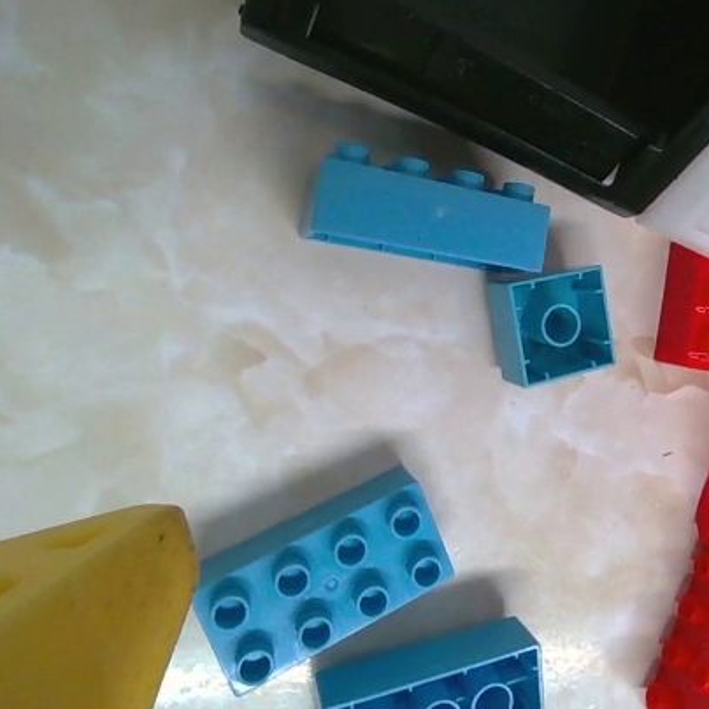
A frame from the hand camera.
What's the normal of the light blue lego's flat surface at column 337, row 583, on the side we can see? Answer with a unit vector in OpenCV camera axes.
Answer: (0.16, 0.07, -0.98)
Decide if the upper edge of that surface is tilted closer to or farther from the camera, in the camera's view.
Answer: closer
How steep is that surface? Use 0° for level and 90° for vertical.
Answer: 2°
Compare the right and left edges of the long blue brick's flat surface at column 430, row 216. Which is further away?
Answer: right
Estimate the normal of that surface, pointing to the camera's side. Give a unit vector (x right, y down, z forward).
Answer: (0.16, 0.11, -0.98)
